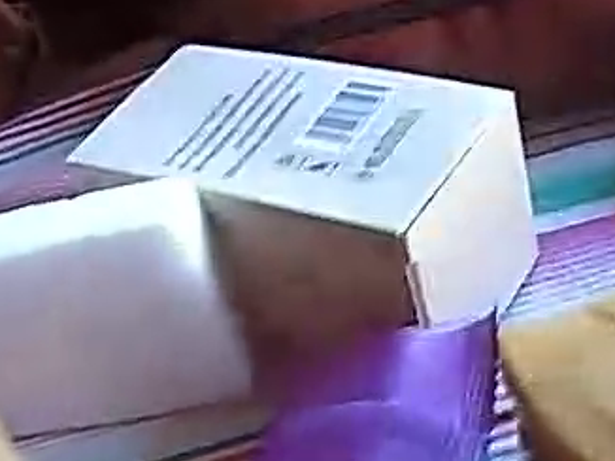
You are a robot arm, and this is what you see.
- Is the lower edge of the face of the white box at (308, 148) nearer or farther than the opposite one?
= Nearer
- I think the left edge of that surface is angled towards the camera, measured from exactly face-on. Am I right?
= No
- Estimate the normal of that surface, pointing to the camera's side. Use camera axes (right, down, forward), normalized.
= (-0.27, -0.71, -0.65)
